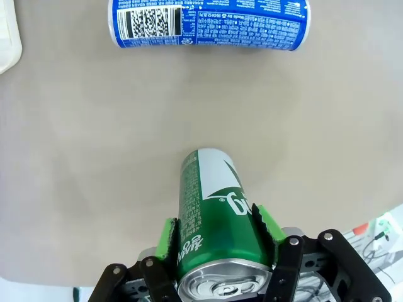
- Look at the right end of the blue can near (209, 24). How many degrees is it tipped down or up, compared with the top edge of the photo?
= 0°
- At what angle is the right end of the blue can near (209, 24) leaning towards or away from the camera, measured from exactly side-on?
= away by 3°
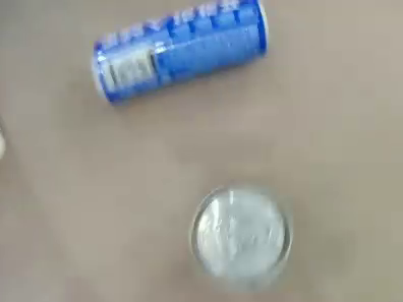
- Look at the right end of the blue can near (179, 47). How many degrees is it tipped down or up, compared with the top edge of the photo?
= up by 17°
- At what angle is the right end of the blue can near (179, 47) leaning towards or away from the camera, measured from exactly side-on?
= towards by 1°
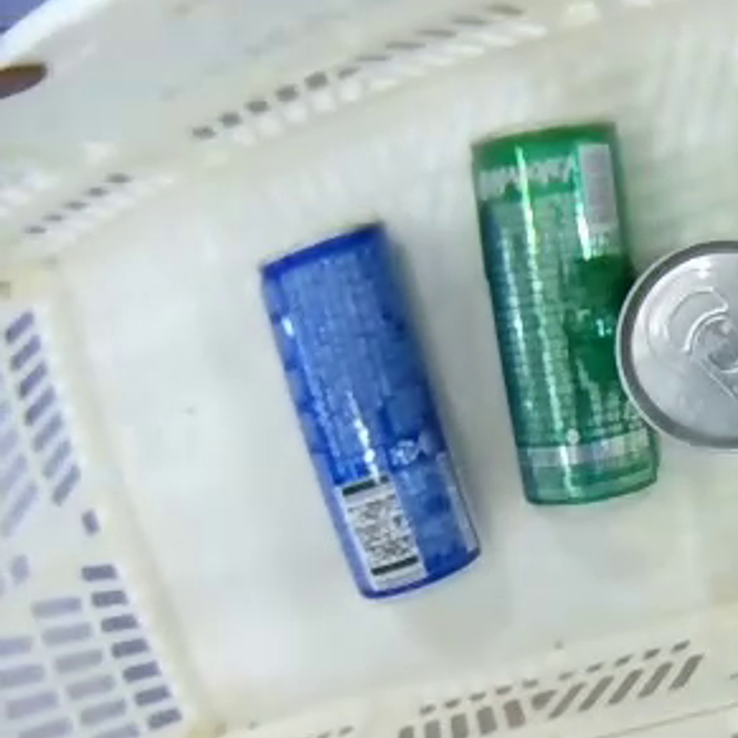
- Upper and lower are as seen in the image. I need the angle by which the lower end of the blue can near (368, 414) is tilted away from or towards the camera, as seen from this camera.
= away by 3°
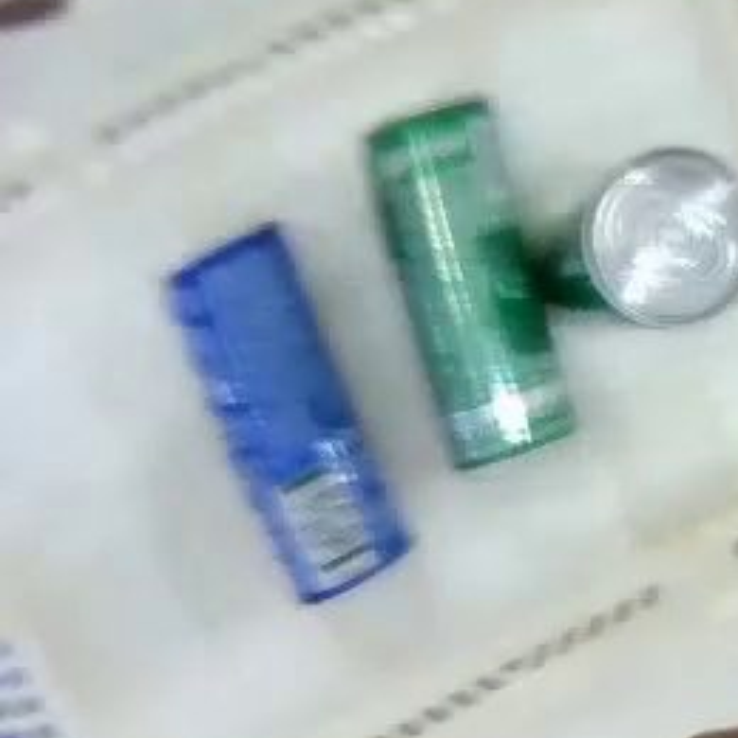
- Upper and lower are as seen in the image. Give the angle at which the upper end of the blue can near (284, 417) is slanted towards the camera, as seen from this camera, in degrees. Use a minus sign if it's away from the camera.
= -1
